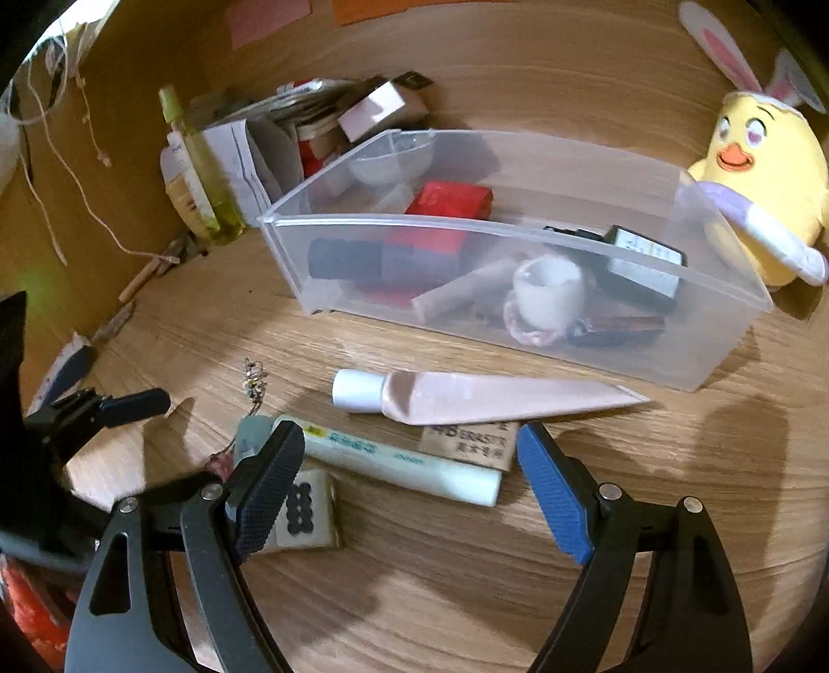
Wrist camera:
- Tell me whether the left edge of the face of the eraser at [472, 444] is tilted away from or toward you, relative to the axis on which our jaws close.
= away
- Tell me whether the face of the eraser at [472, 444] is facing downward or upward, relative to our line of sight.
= up
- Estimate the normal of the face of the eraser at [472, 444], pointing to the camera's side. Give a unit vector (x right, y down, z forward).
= (-0.18, -0.62, -0.77)
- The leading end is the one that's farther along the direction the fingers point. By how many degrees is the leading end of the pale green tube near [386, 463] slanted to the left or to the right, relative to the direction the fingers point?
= 69° left
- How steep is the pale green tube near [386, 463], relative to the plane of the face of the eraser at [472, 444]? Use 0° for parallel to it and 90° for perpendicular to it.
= 0°
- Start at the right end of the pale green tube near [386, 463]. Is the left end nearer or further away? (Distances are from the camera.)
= further away
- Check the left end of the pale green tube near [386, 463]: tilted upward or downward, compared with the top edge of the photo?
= up
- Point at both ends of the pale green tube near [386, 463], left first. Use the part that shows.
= [276, 424] and [499, 490]
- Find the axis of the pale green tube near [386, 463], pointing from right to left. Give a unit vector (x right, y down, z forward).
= (-0.94, -0.14, 0.32)
